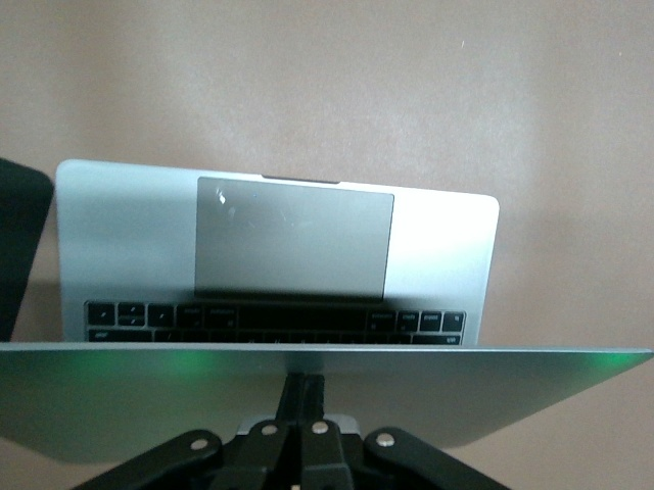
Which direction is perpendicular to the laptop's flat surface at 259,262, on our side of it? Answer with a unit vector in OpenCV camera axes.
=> [0.17, 0.16, -0.97]
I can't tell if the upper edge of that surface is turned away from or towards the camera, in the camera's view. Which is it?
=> towards the camera
